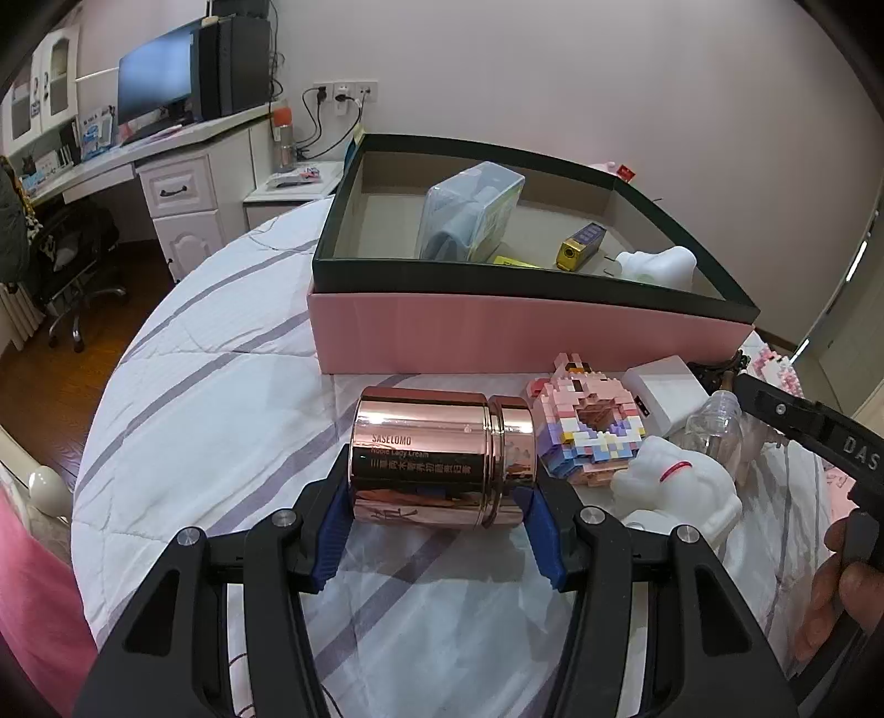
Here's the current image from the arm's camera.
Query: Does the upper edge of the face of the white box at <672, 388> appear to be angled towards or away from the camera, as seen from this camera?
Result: away from the camera
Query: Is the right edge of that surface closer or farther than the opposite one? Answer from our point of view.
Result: farther
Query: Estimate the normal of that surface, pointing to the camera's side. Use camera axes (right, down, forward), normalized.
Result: (0.13, -0.68, -0.72)
